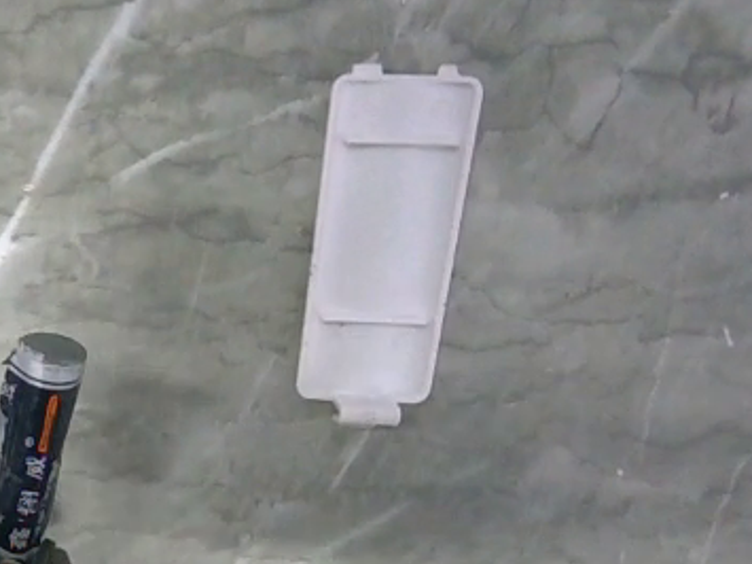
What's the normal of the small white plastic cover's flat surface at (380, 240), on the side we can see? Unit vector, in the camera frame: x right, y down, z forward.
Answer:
x=0.24, y=0.21, z=-0.95
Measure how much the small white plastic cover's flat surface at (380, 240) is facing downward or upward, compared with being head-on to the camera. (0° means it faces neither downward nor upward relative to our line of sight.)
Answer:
10° downward
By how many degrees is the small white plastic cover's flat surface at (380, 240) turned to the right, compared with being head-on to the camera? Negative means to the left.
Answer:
15
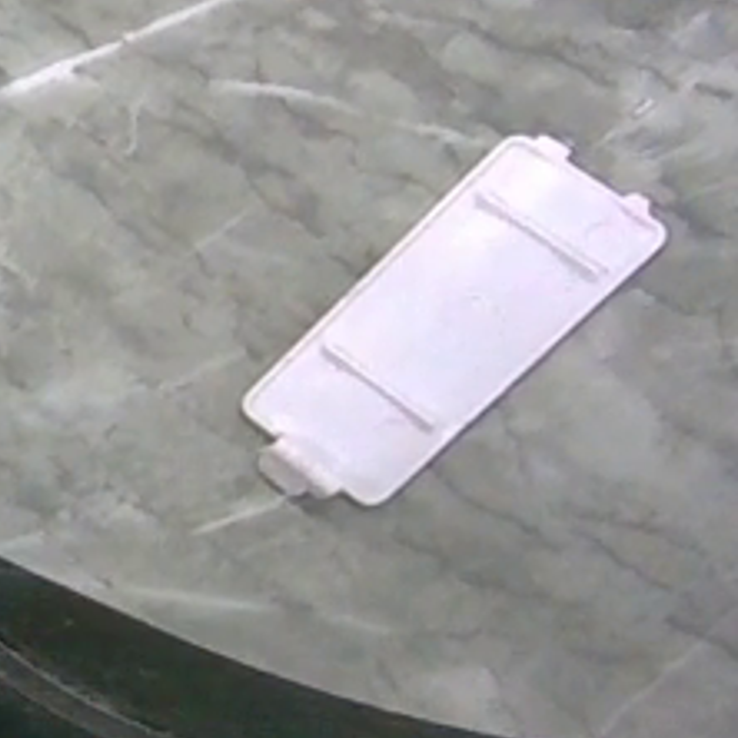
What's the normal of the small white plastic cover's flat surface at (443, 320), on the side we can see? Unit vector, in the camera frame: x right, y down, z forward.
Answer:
x=0.16, y=0.05, z=-0.99
